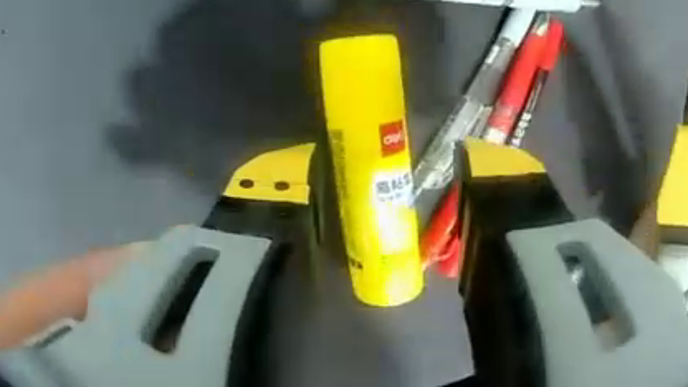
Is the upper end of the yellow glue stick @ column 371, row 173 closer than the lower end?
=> Yes
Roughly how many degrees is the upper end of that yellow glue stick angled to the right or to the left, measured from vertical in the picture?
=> 5° to the left
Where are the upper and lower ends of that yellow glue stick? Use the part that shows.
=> column 360, row 36 and column 386, row 306
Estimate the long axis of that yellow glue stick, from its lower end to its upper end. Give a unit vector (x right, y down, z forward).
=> x=-0.09, y=-0.93, z=-0.37
